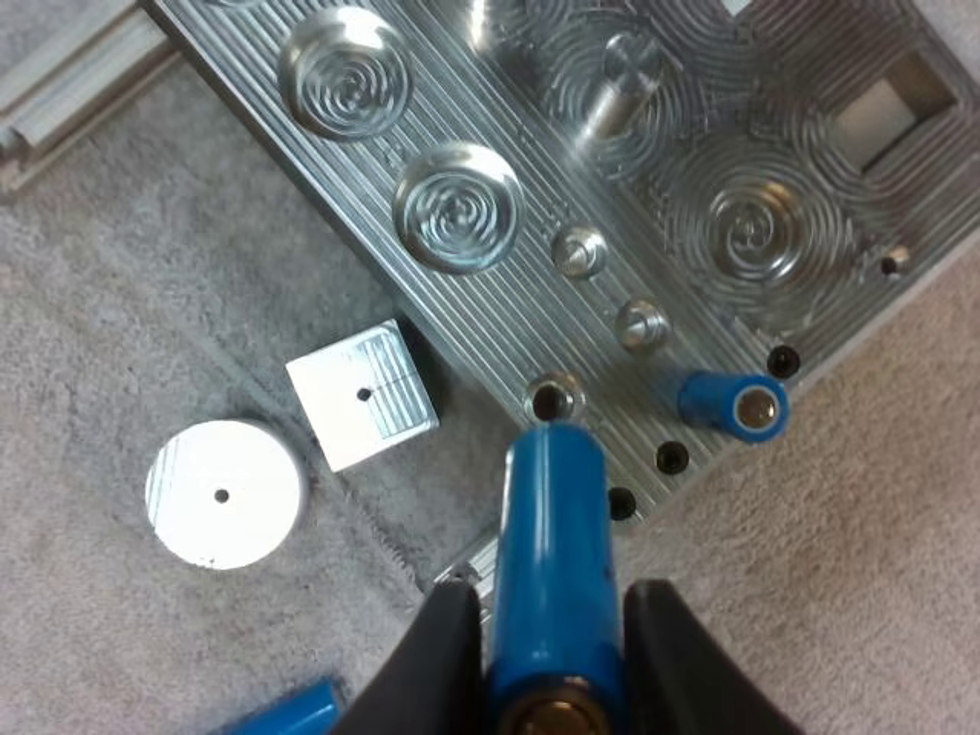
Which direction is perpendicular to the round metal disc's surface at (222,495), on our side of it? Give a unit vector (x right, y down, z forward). [0.06, 0.00, -1.00]
